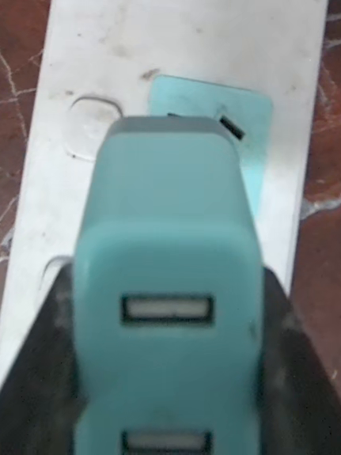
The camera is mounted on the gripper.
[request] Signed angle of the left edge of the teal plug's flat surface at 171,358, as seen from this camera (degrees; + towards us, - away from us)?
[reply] 1
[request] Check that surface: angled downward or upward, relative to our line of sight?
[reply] down
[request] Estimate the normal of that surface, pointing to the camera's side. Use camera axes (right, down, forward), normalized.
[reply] (0.01, 0.46, -0.89)
